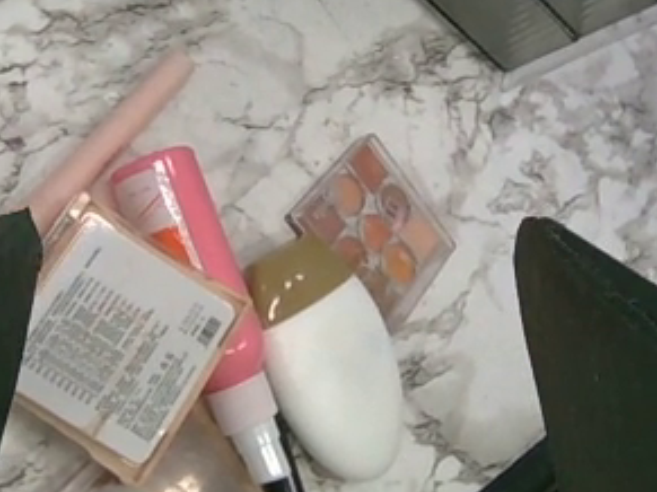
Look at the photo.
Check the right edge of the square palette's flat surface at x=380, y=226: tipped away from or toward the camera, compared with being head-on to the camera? away
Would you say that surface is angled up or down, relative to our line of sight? up
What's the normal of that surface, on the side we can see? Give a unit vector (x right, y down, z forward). x=0.59, y=-0.32, z=-0.74
